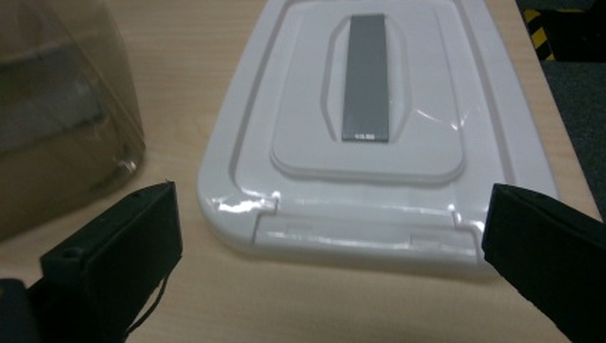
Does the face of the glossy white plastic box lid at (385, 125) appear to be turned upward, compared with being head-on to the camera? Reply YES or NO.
YES
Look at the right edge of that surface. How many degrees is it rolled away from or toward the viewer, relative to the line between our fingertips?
6° toward the viewer
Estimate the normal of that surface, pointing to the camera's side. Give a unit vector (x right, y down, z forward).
[-0.10, -0.58, -0.81]
